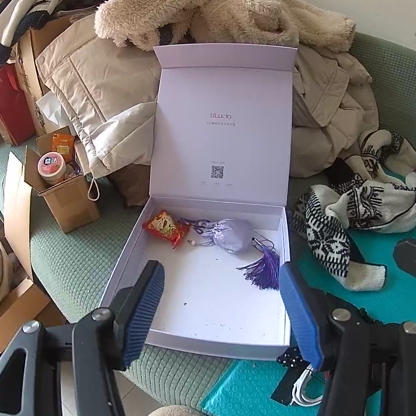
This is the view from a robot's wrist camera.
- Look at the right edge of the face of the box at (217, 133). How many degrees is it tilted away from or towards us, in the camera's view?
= 7° towards us.
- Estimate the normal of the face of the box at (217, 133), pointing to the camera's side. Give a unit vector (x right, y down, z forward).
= [-0.16, 0.11, -0.98]
